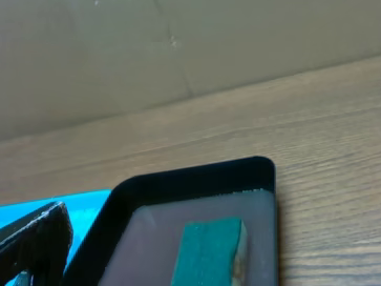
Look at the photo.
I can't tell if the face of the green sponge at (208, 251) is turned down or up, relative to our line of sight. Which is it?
Up.
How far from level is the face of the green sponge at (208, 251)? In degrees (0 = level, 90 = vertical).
3 degrees.
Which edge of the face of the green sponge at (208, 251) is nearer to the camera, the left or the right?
The right edge.
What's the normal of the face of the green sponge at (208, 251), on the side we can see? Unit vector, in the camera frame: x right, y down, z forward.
(-0.28, -0.81, -0.51)
